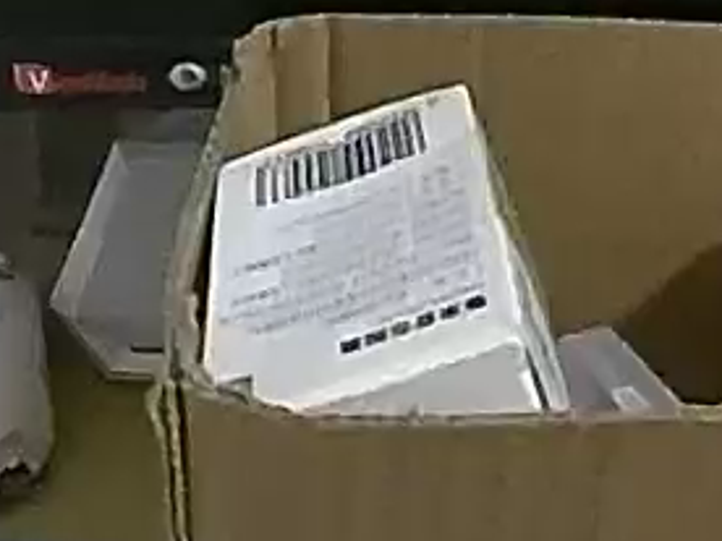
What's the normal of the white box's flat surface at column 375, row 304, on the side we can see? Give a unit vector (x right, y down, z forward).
[-0.35, -0.79, -0.50]
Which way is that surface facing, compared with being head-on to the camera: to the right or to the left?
Left.
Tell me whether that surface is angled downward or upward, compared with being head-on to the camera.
Up.
